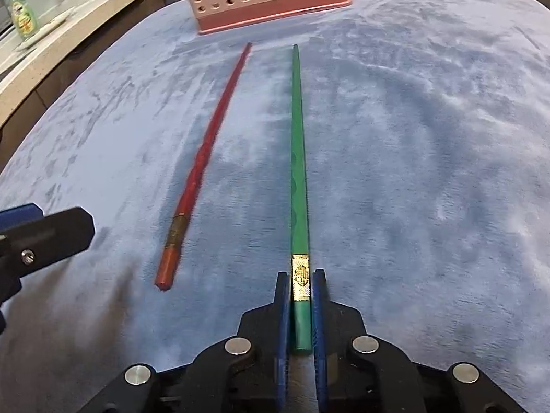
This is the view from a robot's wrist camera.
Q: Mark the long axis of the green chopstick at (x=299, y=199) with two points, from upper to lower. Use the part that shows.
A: (x=295, y=45) and (x=303, y=353)
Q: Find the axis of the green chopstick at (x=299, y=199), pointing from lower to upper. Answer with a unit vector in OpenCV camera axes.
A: [0.03, -0.79, 0.62]
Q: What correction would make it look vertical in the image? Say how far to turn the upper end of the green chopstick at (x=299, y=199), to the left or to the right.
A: Turn it 1° right
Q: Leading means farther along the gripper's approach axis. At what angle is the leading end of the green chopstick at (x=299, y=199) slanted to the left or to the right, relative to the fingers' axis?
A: 2° left
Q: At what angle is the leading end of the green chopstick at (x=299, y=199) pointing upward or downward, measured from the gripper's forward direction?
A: 36° up
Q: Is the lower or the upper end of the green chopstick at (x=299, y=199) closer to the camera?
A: Lower
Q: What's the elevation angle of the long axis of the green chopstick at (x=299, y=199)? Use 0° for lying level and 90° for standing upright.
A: 1°
